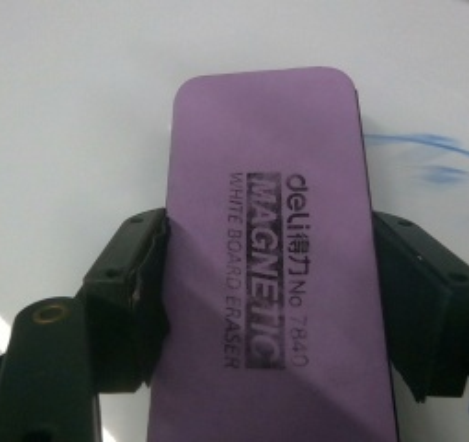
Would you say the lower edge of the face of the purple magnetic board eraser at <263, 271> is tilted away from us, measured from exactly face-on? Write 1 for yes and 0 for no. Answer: 0
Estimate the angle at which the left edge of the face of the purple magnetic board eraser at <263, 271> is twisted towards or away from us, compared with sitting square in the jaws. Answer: Away by 8°
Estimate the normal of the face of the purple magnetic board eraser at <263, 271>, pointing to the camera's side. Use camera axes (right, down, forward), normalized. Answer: [-0.11, -0.28, -0.95]
